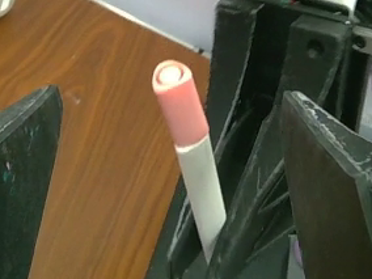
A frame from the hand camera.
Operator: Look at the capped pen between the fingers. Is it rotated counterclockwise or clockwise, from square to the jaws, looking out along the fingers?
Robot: Counterclockwise
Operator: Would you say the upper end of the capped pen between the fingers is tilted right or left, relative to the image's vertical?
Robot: Left
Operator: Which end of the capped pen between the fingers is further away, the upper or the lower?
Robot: The lower end
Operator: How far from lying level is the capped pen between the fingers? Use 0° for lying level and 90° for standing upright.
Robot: 59 deg
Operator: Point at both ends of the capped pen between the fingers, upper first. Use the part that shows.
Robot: (x=170, y=59) and (x=221, y=256)
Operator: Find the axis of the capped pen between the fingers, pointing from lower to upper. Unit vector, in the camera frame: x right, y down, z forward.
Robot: [-0.17, -0.62, -0.77]
